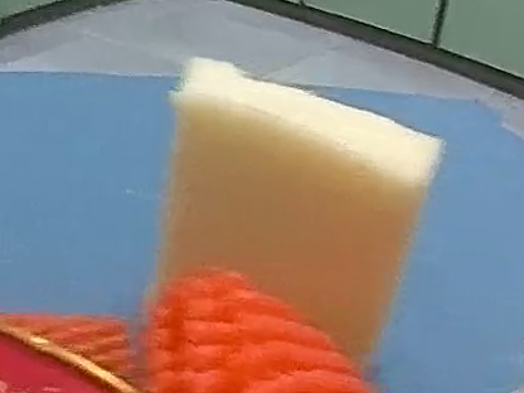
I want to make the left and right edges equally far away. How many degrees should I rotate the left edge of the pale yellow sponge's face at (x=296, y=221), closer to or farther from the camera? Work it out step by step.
Normal (right, down, forward): x=-0.36, y=0.39, z=-0.85
Result: Turn it closer to the camera by 21 degrees.
